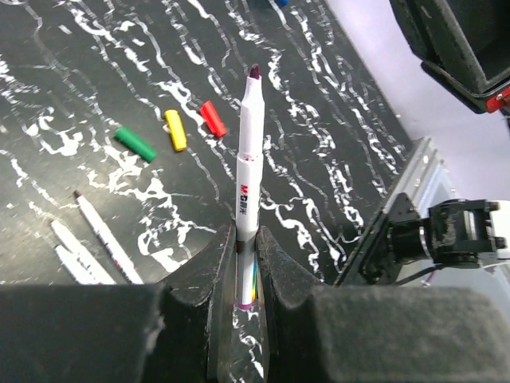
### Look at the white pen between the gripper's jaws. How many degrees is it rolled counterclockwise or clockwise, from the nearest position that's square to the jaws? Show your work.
Ends: upper 255,64; lower 243,309
Axis, lower to upper (right, down, forward): [0.05, -0.89, -0.46]
Fingers: [0.00, -0.76, 0.65]
Result: clockwise by 3°

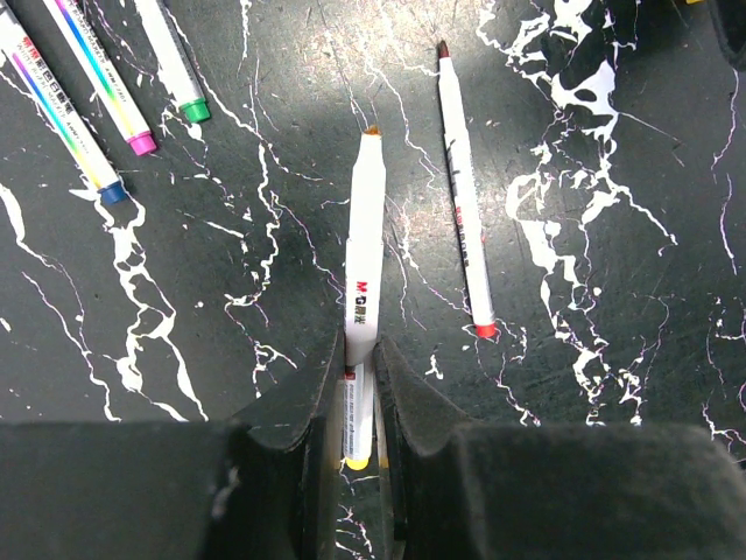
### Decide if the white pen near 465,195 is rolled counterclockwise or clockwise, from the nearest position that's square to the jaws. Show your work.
Ends: upper 442,41; lower 485,338
Axis, lower to upper (right, down, forward): [-0.21, -0.92, -0.35]
Fingers: [0.00, -0.76, 0.65]
Result: counterclockwise

